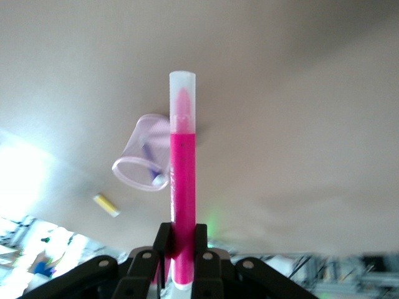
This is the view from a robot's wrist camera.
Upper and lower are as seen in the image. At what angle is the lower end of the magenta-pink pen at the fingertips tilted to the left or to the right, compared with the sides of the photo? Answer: to the right by 1°
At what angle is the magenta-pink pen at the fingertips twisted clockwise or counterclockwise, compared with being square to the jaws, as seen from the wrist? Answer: 0°
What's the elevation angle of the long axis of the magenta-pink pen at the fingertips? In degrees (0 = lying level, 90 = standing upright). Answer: 50°
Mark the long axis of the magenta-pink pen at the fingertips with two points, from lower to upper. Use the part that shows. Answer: x=184, y=289 and x=182, y=71
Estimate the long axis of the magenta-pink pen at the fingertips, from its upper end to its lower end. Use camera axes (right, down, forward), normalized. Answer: (0.01, 1.00, 0.01)
